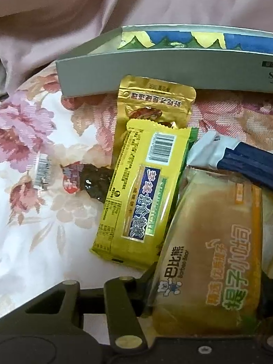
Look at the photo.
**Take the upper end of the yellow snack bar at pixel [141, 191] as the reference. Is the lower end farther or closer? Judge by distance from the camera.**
closer

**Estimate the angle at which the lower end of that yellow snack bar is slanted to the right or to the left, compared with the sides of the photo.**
left by 15°

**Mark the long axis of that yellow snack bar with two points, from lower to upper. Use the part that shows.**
[124, 265] and [162, 118]

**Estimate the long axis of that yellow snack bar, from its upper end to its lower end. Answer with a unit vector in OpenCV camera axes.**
[-0.25, 0.94, -0.24]

